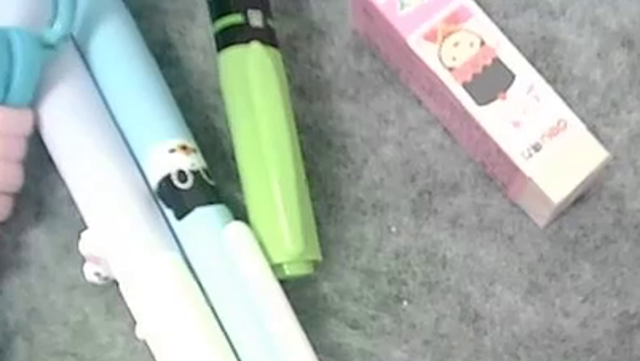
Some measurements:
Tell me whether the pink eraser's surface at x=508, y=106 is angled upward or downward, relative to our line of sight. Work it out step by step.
Normal (right, down, forward): [-0.09, -0.35, -0.93]
Result: upward
